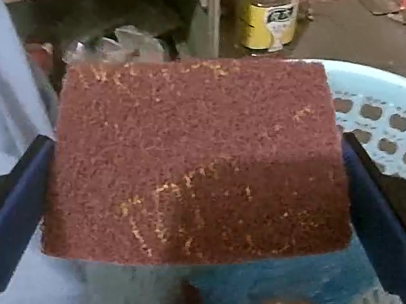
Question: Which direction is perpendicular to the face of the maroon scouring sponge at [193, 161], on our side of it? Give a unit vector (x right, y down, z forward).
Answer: [-0.03, -0.31, -0.95]

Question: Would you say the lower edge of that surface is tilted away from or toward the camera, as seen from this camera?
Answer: Toward the camera

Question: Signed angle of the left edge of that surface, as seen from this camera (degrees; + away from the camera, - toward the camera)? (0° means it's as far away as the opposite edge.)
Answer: 3

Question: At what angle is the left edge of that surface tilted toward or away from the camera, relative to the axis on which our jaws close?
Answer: Away from the camera by 4 degrees

